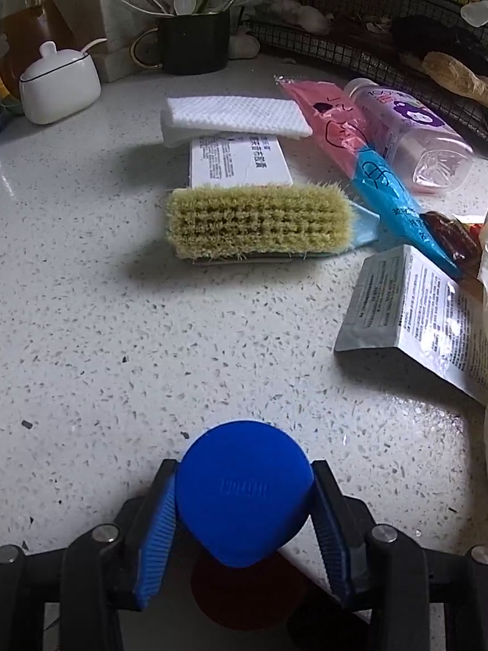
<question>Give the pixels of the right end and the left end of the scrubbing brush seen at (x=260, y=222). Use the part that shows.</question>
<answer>(x=354, y=221) and (x=167, y=230)</answer>
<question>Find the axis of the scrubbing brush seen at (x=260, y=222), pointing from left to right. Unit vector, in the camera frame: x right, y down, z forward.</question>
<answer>(0.99, -0.10, 0.10)</answer>
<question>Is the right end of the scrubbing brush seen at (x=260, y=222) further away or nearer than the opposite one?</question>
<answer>further away</answer>
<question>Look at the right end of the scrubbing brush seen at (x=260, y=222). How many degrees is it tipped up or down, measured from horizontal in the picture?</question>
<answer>up by 3 degrees</answer>
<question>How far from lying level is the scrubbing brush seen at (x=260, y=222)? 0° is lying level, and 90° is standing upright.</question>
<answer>1 degree</answer>
